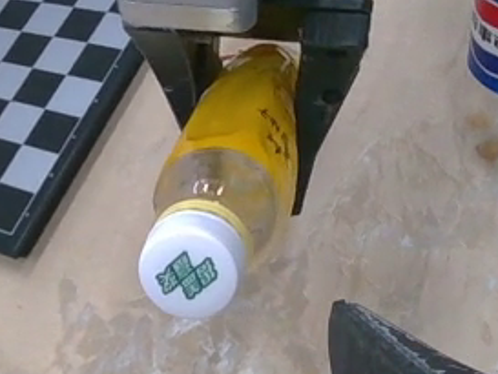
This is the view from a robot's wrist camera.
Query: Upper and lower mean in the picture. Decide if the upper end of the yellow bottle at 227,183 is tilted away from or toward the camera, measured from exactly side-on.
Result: Away
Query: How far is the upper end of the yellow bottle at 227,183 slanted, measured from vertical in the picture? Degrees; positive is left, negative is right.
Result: -20
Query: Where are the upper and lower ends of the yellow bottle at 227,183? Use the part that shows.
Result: 277,47 and 178,317
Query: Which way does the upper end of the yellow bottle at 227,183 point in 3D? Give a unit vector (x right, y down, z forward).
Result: (0.18, -0.56, 0.81)
